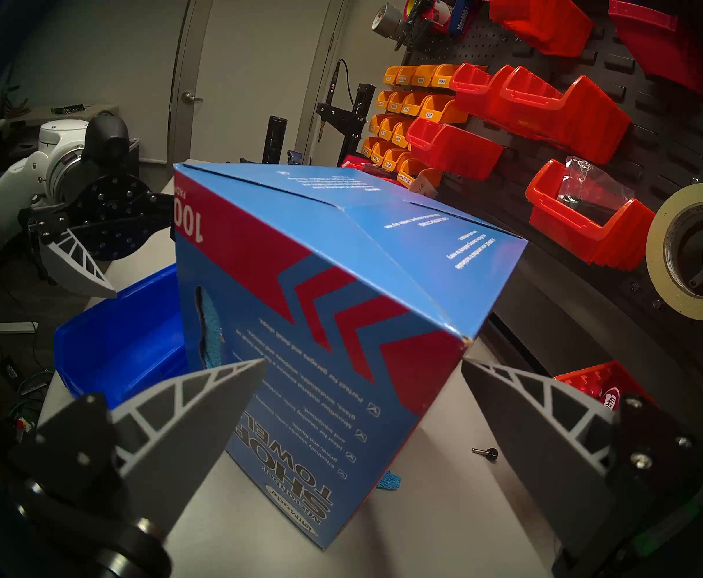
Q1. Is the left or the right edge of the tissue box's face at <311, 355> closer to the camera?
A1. the right edge

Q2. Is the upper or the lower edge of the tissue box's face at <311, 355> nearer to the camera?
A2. the upper edge

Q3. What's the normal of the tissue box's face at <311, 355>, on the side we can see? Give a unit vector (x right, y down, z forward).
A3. (-0.58, 0.31, -0.75)

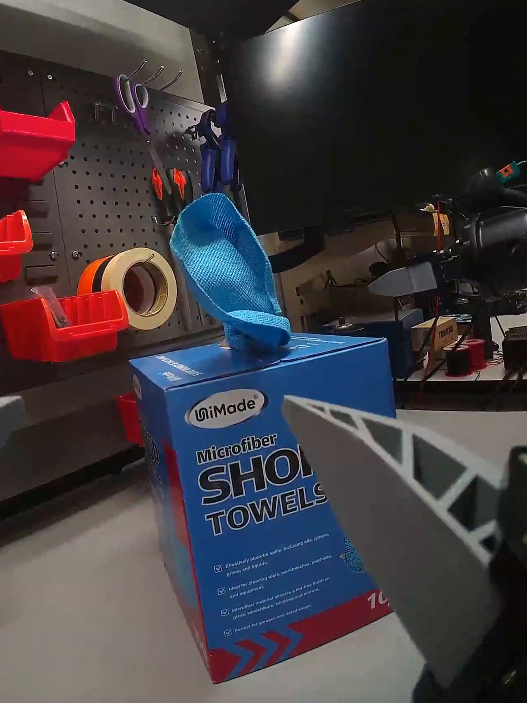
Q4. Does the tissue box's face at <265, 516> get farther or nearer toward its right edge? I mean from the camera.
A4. farther

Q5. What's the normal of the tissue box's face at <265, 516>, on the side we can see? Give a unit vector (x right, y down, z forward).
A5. (0.42, 0.07, -0.91)

